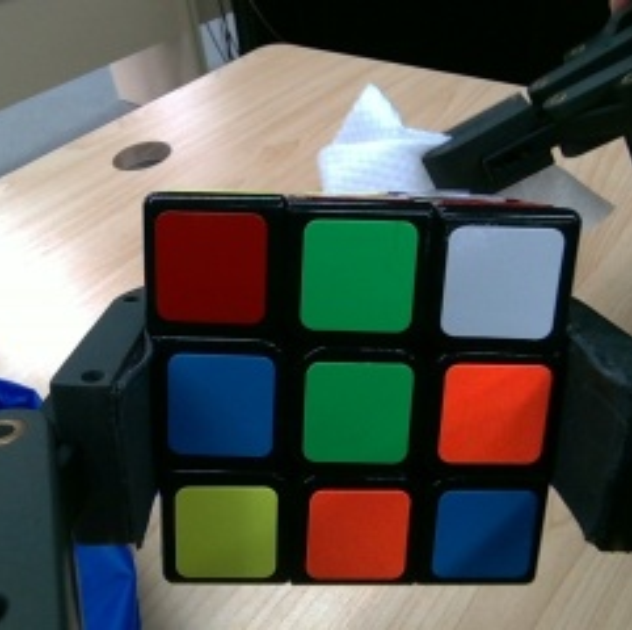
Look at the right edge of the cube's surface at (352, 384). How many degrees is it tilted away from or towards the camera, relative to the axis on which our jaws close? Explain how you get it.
Normal (right, down, forward): x=0.05, y=0.19, z=-0.98
Line between the fingertips: x=1.00, y=0.00, z=0.06
Result: 0°.

